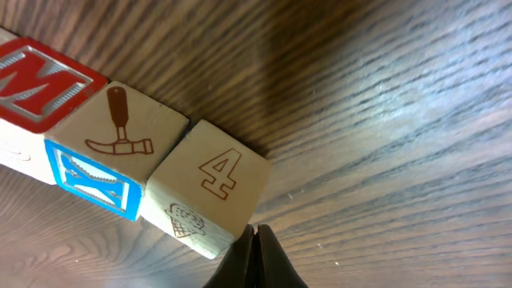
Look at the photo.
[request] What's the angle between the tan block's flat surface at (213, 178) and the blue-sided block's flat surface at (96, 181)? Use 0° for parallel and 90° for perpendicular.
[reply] 76 deg.
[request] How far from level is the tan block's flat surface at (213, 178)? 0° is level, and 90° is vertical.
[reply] 78 deg.
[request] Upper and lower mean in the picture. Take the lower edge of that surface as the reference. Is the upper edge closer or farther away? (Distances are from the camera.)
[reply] Farther away.
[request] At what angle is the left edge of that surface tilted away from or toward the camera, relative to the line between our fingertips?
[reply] Toward by 19 deg.
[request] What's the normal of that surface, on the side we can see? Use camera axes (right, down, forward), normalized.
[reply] [0.33, -0.43, -0.84]
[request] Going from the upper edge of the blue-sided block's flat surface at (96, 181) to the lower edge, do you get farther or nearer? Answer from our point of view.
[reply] Farther.
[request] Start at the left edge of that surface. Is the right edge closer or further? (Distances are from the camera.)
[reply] Closer.
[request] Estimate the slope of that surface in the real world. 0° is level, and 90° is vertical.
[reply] 3 deg.
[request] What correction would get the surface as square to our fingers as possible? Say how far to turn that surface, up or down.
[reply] Turn it up by 17 deg.
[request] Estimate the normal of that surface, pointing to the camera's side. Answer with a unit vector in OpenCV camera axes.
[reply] [-0.25, 0.64, -0.72]
